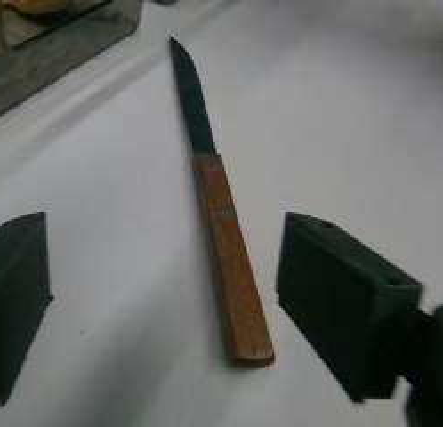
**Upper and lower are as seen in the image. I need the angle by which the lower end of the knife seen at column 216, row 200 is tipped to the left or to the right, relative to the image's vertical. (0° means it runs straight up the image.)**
13 degrees to the right

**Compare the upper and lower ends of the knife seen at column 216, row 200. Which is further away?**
The upper end

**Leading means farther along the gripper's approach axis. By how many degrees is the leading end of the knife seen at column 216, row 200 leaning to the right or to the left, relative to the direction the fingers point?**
3 degrees to the left

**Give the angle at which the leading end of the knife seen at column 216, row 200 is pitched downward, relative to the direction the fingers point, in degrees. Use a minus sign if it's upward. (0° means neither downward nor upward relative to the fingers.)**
-35

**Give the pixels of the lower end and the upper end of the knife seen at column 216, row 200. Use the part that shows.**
column 254, row 366 and column 177, row 36

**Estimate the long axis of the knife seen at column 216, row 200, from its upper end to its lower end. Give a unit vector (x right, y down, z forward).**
(0.18, 0.79, -0.59)

